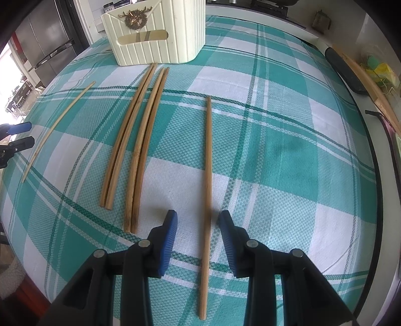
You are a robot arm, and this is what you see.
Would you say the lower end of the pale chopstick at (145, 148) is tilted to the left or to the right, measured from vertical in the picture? Left.
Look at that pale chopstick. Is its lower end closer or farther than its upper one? Closer.
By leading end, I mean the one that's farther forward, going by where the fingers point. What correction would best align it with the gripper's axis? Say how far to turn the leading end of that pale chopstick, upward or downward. Turn it down by 55°.
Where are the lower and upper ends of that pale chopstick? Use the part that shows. (133, 233) and (168, 67)
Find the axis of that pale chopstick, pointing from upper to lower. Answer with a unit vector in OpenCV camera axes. [-0.03, 0.91, -0.41]
